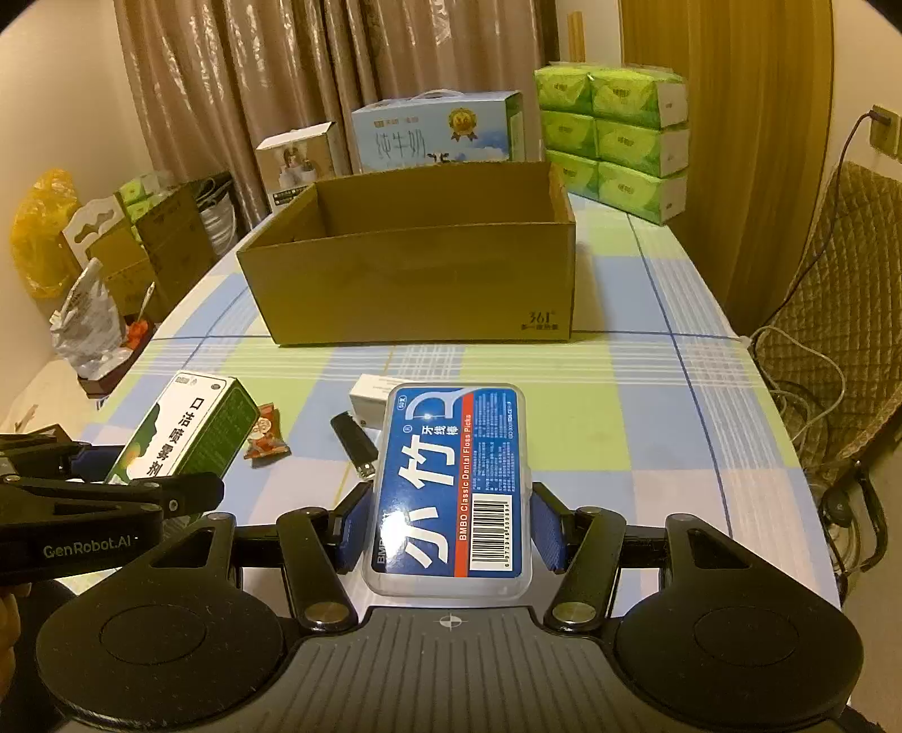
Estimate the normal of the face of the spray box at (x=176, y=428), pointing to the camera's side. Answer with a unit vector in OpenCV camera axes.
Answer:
[-0.14, -0.69, -0.71]
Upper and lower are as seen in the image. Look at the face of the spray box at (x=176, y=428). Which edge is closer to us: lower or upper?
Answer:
lower
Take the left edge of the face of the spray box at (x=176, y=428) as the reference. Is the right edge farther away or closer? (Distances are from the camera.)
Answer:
closer
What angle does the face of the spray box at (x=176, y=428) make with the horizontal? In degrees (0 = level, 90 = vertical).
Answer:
5°
